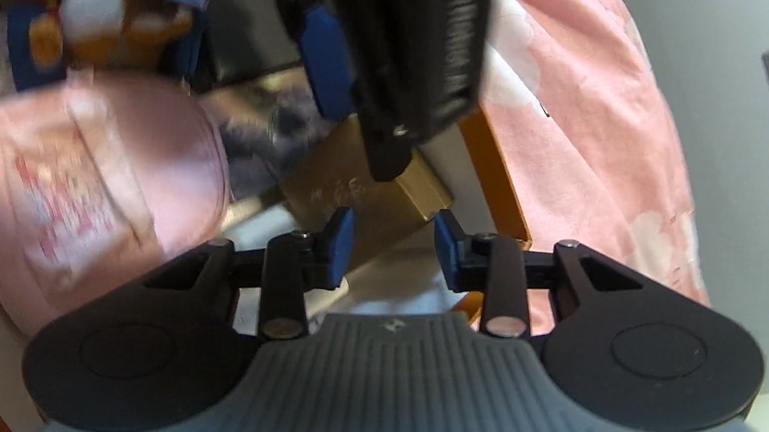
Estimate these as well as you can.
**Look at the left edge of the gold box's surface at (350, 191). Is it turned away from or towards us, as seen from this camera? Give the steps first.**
Normal (right, down, forward): [-0.50, 0.34, -0.79]
Result: Away from us

